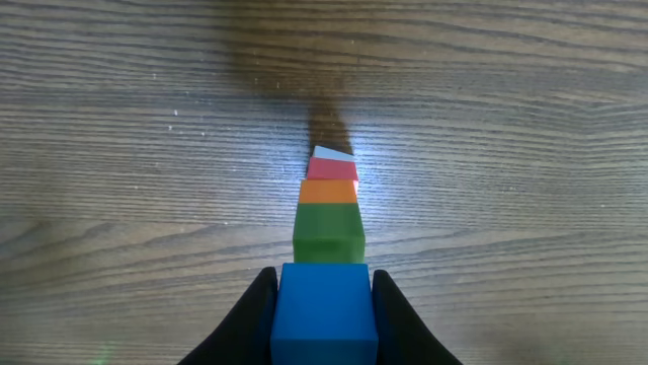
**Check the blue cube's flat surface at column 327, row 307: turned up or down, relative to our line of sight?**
up

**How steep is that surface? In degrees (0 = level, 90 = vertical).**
79°

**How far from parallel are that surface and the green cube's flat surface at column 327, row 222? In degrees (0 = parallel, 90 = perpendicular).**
4°

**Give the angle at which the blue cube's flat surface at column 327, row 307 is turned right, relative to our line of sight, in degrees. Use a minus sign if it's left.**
1

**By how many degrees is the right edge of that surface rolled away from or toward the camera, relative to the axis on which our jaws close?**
1° toward

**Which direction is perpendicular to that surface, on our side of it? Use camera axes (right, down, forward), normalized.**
[0.00, -0.83, -0.56]

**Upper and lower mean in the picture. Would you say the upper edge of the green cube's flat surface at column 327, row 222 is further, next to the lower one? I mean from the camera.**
yes

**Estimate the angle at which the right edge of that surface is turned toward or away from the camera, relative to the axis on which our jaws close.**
2° toward

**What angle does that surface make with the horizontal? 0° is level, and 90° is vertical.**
83°

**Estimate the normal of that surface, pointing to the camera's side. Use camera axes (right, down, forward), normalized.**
[-0.02, -0.87, -0.50]

